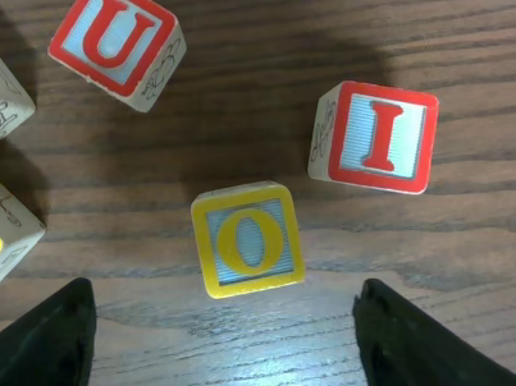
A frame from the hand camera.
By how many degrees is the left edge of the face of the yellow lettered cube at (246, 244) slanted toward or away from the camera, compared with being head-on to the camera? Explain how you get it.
Normal (right, down, forward): (0.07, 0.09, -0.99)
Result: 2° toward
